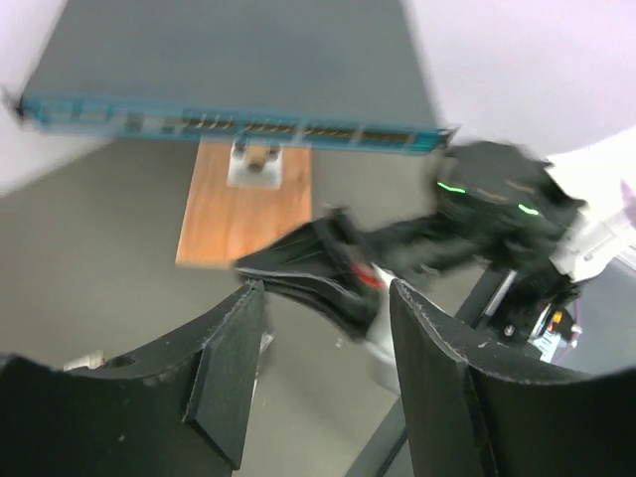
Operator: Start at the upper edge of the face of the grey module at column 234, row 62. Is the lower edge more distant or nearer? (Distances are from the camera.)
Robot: Nearer
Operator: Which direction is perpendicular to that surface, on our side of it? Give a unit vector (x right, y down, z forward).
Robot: [0.15, -0.48, -0.87]
